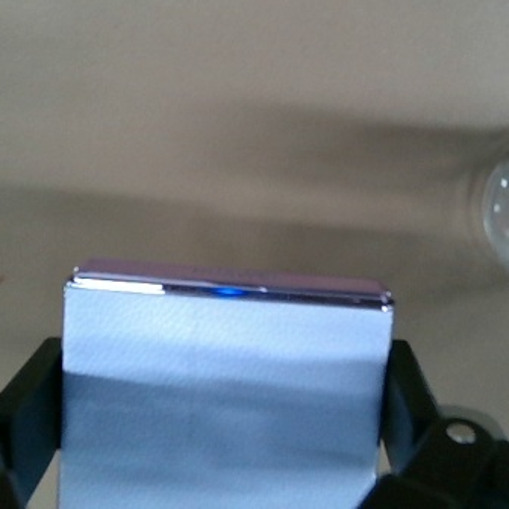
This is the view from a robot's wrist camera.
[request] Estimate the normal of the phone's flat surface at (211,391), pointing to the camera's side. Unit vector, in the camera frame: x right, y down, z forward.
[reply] [-0.03, 0.29, -0.96]
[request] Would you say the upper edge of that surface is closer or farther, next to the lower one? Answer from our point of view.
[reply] closer
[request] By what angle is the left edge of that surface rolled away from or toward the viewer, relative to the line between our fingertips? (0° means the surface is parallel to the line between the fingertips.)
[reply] 1 degree away
